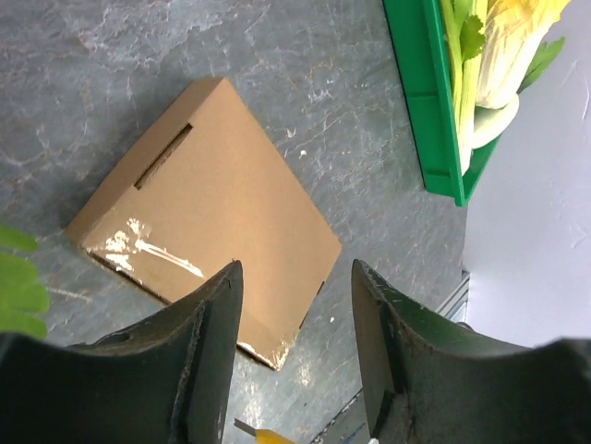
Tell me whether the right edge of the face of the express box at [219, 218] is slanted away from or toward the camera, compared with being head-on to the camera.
away from the camera

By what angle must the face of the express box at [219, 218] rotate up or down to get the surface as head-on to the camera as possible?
turn it up by 11°

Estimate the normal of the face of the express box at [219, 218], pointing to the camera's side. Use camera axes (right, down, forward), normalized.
x=0.74, y=0.16, z=-0.66

